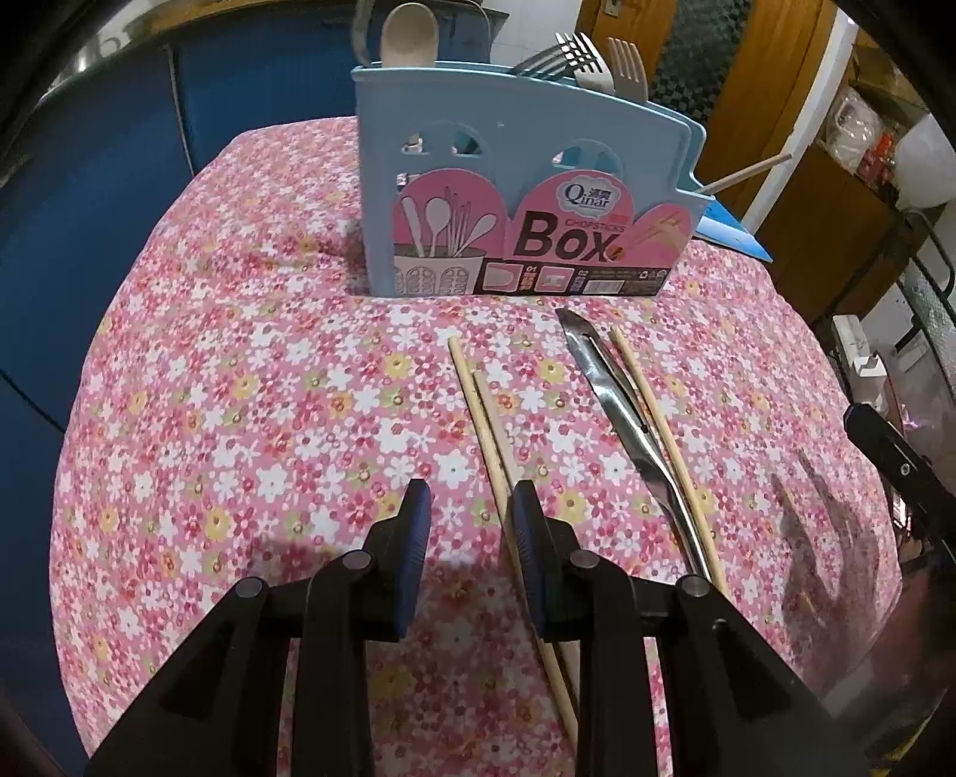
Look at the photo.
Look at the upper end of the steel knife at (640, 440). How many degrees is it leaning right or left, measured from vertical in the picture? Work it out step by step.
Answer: Ends: upper (561, 306); lower (705, 580)
Result: 28 degrees left
